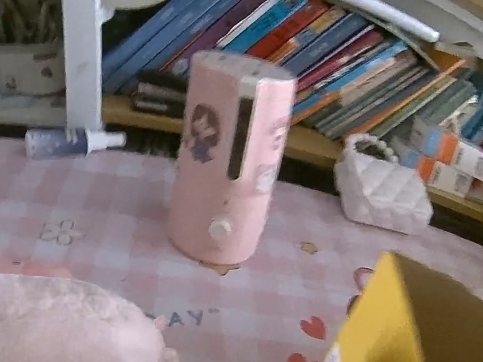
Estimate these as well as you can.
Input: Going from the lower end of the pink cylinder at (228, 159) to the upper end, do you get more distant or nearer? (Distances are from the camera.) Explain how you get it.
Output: Ends: upper (242, 55); lower (207, 263)
Axis, lower to upper (right, down, forward): [0.21, -0.88, -0.42]
Result: nearer
